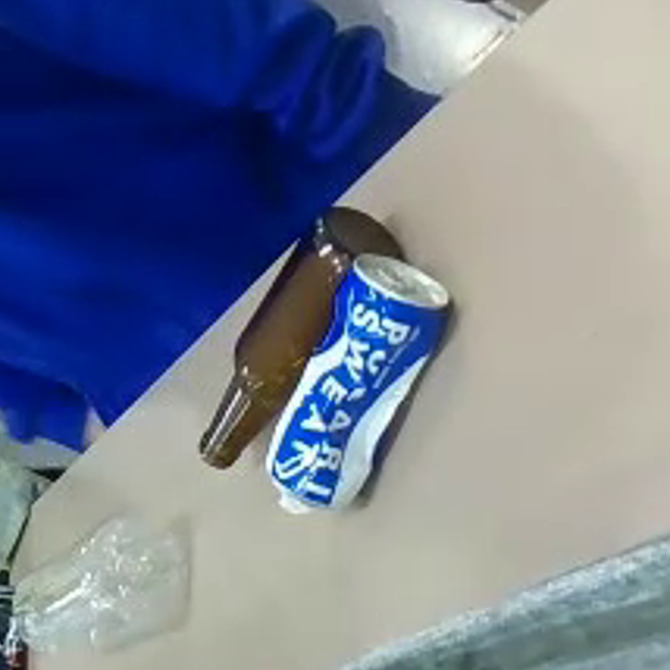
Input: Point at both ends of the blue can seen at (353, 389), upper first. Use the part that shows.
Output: (412, 266) and (294, 512)
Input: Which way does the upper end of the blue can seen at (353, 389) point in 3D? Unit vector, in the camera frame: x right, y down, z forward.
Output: x=0.40, y=-0.86, z=-0.32
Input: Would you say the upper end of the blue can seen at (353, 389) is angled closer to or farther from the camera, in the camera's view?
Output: closer
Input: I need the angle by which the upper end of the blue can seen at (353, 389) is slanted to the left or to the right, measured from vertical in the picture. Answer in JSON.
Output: {"direction": "right", "degrees": 26}
